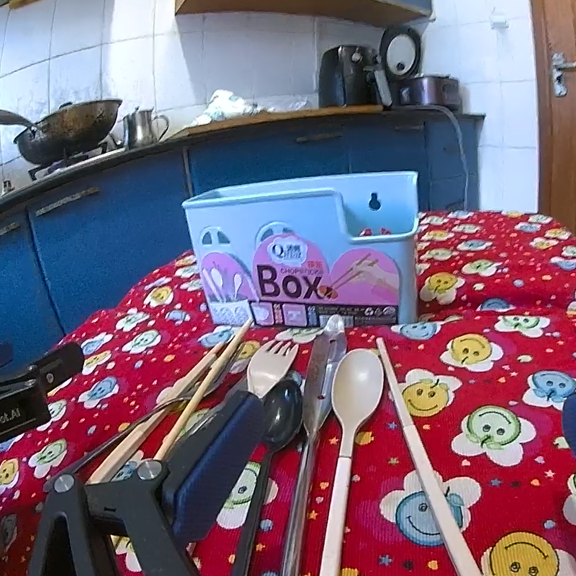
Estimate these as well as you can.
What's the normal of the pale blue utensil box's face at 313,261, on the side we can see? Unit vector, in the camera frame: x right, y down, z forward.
(-0.33, 0.43, -0.84)
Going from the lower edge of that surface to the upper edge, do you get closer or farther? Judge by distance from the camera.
closer
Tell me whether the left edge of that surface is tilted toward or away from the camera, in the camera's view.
away
